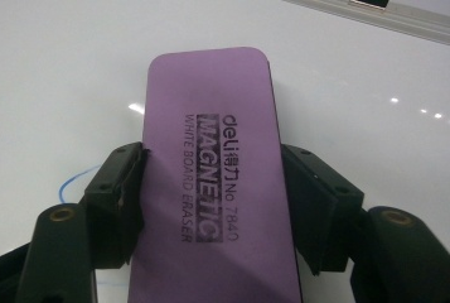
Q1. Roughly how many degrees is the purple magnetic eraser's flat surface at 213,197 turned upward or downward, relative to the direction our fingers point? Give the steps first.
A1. Normal (right, down, forward): (0.02, -0.37, -0.93)
Fingers: (-0.15, -0.31, 0.94)
Result: 40° upward

